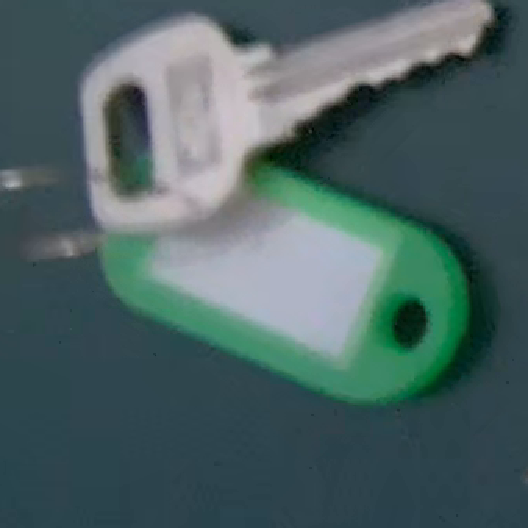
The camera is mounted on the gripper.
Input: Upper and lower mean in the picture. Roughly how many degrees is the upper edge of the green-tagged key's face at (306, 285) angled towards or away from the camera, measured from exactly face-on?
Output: 1° away.
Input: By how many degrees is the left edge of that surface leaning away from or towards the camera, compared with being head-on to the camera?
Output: 45° away.
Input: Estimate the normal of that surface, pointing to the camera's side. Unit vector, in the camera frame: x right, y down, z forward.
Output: x=-0.73, y=-0.03, z=-0.69
